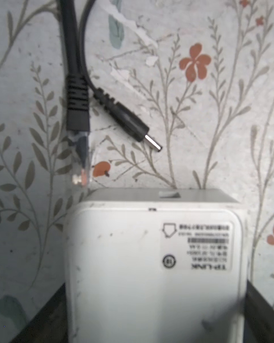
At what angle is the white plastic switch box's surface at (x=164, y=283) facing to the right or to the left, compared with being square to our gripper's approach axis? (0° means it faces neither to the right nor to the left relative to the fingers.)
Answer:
1° left
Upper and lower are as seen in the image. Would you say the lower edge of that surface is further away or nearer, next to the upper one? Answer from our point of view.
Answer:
further away
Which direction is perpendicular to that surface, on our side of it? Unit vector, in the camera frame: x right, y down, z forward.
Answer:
x=-0.09, y=0.14, z=-0.99
